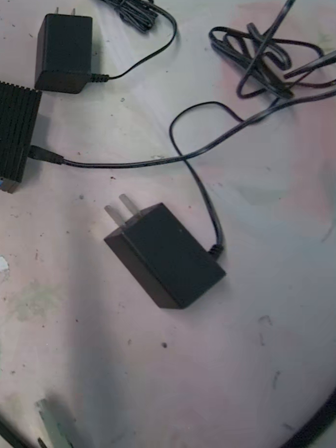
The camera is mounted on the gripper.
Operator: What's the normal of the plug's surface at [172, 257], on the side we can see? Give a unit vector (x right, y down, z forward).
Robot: x=0.52, y=-0.21, z=-0.83
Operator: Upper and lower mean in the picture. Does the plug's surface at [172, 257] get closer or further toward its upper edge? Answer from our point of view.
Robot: Further.
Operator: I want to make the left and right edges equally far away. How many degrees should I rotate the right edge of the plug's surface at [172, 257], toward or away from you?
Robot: Turn it 32° toward me.
